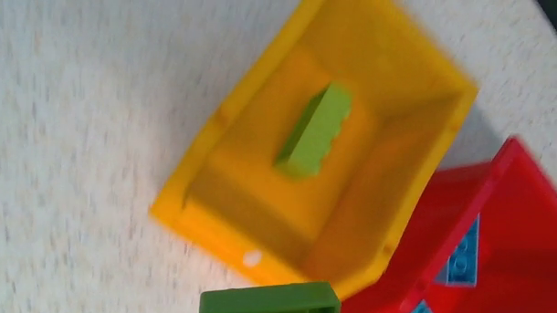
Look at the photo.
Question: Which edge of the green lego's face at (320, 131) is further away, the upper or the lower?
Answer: Upper

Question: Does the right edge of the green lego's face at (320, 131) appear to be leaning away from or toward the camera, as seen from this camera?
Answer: Away

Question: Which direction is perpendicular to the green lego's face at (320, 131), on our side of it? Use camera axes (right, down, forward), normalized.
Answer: x=0.30, y=-0.22, z=-0.93

